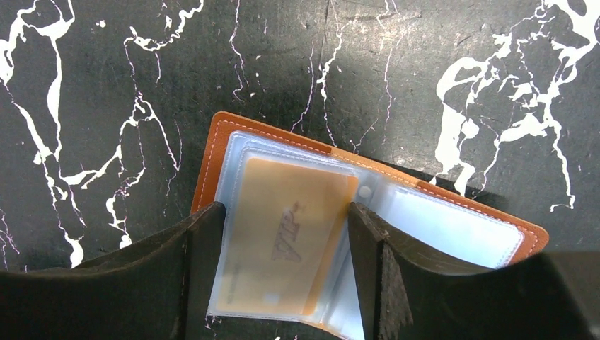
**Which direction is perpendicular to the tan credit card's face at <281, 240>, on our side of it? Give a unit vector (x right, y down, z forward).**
(0.15, 0.37, -0.92)

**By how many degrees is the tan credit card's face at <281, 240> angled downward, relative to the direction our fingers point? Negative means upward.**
-27

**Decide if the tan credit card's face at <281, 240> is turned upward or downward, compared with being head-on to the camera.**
downward

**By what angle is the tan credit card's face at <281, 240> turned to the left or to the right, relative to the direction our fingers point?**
9° to the right

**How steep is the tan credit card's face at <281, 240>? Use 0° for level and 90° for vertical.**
15°

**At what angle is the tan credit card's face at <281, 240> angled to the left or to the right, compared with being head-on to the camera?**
7° to the right

